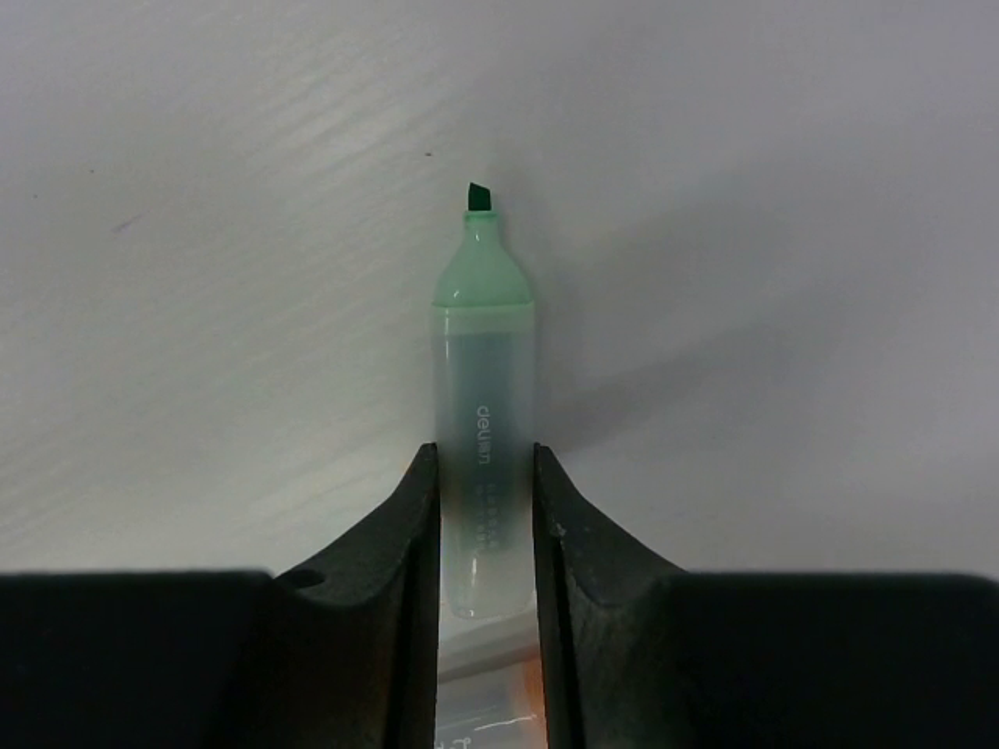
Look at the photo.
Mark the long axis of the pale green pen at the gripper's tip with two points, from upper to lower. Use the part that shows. x=478, y=184 and x=490, y=617
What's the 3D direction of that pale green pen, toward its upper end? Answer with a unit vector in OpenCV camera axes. (-0.02, -0.97, -0.25)
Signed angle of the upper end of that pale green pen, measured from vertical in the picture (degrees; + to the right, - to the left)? -2
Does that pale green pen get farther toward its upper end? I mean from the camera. Nope.
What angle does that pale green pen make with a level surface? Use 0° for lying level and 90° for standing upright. 0°.
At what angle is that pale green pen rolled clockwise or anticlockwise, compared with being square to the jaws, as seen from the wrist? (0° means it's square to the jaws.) Anticlockwise by 1°.
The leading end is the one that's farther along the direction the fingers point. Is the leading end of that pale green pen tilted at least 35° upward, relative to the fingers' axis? Yep.
